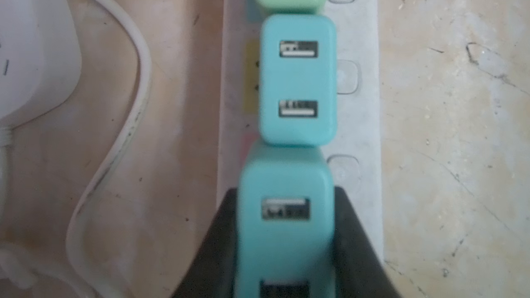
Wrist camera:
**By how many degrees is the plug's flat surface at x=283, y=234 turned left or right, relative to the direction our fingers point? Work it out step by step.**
Normal (right, down, forward): x=-0.08, y=0.23, z=-0.97
Fingers: x=0.04, y=-0.71, z=0.70
Result: 2° left

